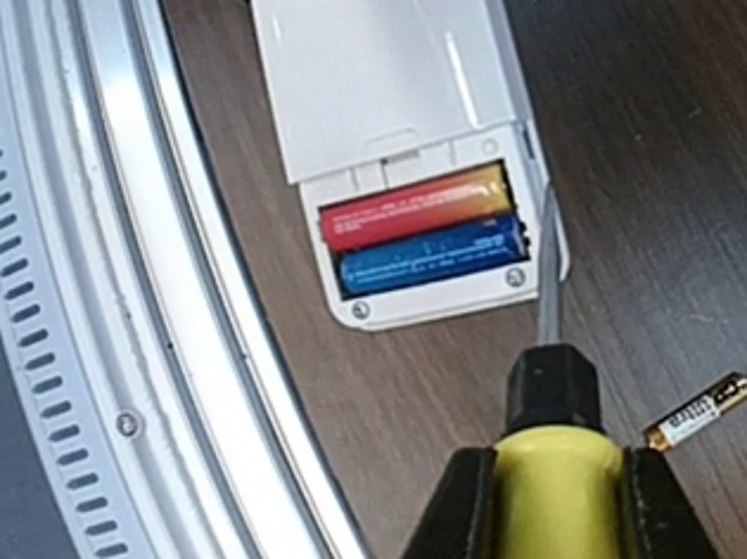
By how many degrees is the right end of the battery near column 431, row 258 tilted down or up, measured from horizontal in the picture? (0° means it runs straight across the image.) 13° up
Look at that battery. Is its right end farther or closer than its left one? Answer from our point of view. closer
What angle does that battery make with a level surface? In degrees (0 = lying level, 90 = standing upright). 16°
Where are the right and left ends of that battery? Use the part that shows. column 523, row 236 and column 339, row 278
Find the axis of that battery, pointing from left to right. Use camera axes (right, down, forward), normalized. x=0.86, y=-0.19, z=-0.48
